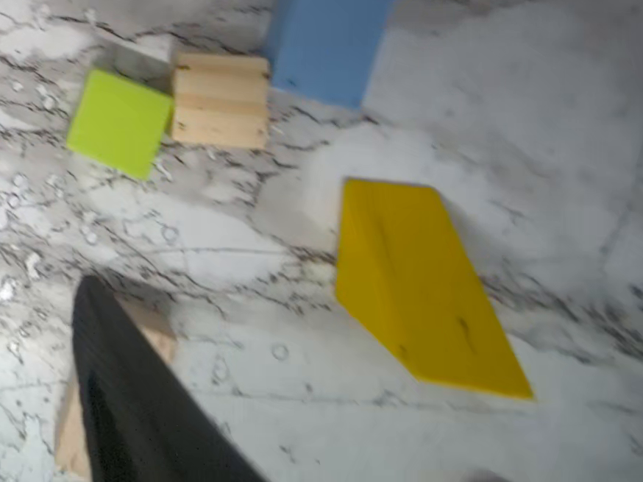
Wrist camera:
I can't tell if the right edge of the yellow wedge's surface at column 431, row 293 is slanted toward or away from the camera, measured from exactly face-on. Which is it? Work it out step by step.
Normal (right, down, forward): [0.39, -0.42, -0.82]
Result: away from the camera
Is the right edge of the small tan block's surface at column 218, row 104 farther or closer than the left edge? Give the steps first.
Normal (right, down, forward): [0.40, 0.32, -0.86]
Result: farther
